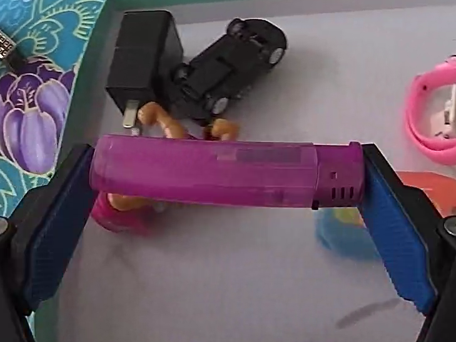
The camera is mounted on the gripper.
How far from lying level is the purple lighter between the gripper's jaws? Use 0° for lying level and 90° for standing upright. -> 2 degrees
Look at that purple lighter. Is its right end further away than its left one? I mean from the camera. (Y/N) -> N
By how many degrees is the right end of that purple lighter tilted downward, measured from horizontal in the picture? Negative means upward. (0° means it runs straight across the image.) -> 4
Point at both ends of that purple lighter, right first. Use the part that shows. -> (x=363, y=178) and (x=91, y=161)
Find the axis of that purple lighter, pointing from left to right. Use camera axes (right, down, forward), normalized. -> x=0.99, y=0.06, z=-0.16
